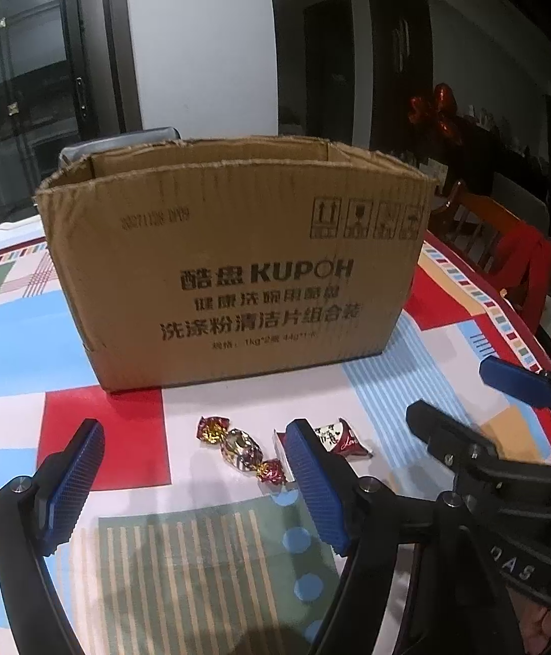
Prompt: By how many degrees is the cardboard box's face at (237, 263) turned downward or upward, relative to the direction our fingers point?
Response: 28 degrees downward

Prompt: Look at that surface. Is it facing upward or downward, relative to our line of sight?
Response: Downward

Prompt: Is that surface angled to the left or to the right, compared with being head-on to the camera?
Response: To the right

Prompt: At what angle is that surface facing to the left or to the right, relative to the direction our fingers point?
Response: 6 degrees to the right

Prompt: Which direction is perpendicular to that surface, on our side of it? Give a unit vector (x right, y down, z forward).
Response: x=0.29, y=0.65, z=-0.71

